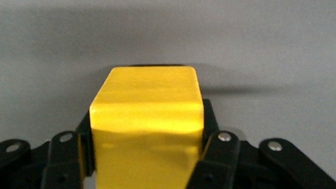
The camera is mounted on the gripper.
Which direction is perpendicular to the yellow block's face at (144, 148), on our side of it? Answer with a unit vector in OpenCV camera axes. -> (0.04, 0.42, -0.91)
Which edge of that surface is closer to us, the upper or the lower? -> the upper edge
